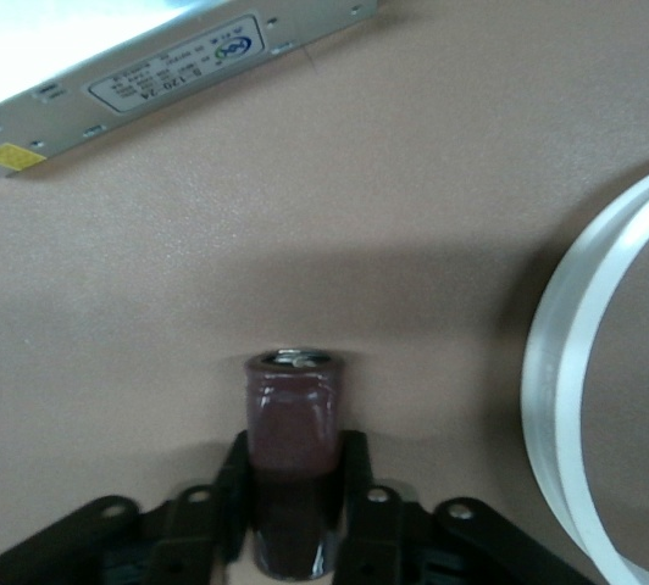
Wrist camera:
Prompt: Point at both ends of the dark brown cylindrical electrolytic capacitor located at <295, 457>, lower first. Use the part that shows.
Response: <299, 579> and <292, 349>

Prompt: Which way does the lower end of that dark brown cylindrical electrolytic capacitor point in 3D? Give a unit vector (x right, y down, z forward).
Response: (0.02, 1.00, 0.08)

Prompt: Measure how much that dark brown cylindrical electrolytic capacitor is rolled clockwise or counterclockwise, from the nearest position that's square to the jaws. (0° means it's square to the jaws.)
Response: 0 degrees

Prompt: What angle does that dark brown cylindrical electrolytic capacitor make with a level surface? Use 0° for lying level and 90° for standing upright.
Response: 1 degree

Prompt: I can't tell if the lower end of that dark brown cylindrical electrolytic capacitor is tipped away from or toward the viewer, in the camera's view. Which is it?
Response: away

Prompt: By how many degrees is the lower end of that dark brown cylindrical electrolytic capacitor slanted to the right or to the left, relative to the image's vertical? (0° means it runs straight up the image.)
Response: 2 degrees right

